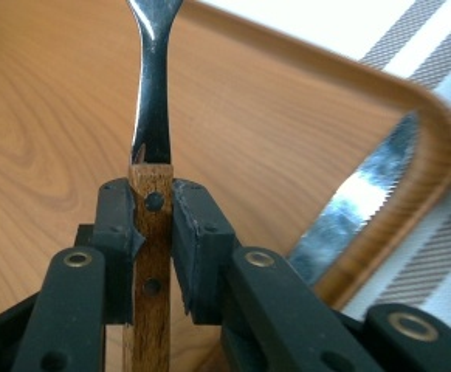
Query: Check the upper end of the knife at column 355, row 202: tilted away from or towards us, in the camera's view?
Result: Away
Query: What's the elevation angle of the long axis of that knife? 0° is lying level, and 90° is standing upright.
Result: 2°
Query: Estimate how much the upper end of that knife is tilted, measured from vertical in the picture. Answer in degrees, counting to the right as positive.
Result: 38
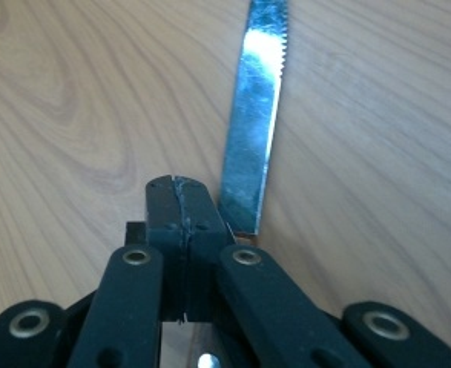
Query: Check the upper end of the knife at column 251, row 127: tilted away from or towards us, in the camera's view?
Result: Away
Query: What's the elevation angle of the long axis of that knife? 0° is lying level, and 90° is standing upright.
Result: 1°
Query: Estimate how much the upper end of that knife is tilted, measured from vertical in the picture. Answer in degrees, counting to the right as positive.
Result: 9
